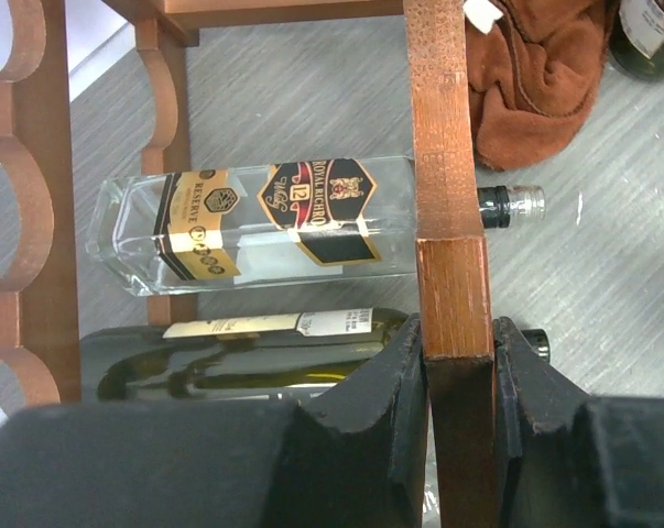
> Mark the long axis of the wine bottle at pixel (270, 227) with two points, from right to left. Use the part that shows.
(417, 211) and (86, 247)
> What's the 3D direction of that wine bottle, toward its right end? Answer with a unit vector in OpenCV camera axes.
(0.96, -0.11, -0.27)
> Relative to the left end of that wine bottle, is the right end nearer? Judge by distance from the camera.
Yes.
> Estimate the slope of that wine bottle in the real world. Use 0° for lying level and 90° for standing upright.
0°.
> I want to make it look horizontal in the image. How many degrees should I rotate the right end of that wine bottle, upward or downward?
Turn it 6° downward.
